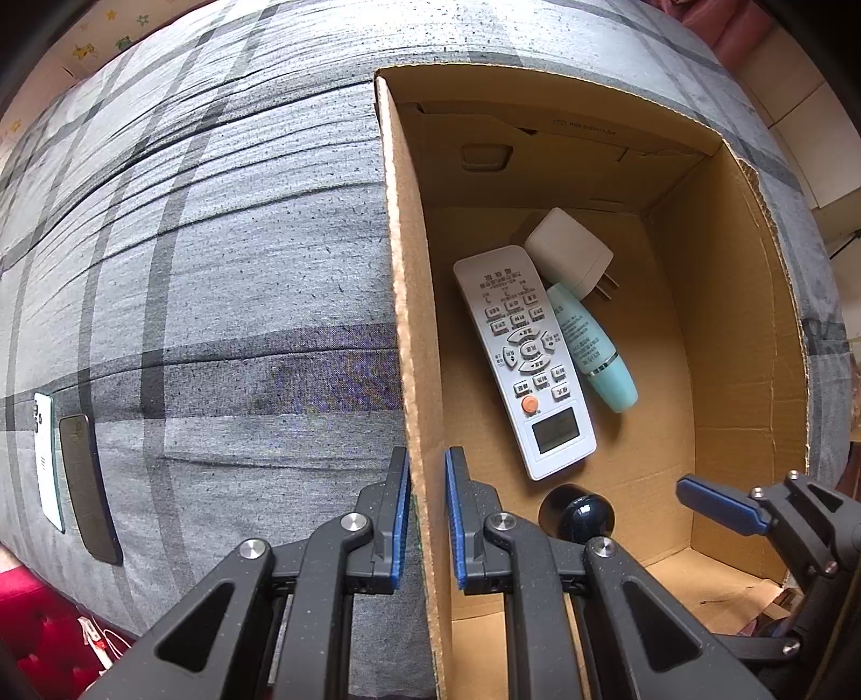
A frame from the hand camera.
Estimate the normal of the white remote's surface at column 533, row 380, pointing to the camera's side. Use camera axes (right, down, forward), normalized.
(0.06, -0.09, -0.99)
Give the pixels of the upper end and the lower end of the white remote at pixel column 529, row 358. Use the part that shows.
column 485, row 249 and column 564, row 471
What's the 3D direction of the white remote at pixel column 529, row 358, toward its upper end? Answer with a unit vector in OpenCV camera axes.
(-0.35, -0.93, 0.07)
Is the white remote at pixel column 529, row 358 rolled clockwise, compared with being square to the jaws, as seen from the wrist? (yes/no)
no
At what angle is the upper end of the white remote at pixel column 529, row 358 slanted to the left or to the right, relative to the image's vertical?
20° left
